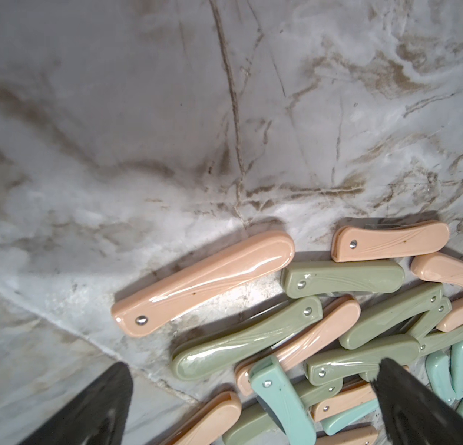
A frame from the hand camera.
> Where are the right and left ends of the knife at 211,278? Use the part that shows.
291,238 and 116,326
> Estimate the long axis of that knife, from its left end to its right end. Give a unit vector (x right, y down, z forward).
[0.91, -0.40, 0.10]
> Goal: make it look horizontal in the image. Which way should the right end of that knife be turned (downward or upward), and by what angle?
Turn it 27° downward
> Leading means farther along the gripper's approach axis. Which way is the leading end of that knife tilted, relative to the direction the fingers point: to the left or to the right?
To the right
